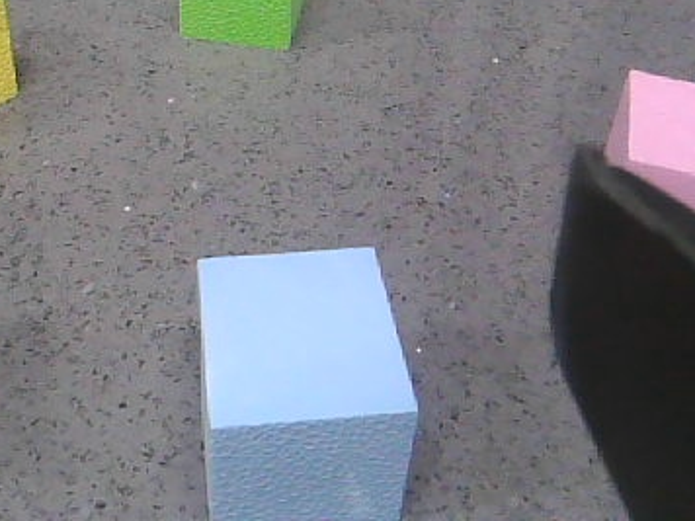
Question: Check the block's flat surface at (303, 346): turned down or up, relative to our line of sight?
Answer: up

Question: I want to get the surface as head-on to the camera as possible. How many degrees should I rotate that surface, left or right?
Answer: turn it 4 deg left

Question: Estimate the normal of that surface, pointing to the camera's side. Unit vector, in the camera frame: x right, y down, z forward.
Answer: [0.08, -0.67, -0.74]

